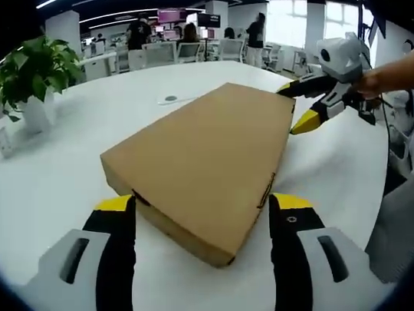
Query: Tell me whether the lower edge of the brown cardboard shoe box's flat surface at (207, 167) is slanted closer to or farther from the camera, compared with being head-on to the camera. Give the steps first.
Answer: Normal (right, down, forward): (0.04, -0.72, -0.69)
Result: closer to the camera
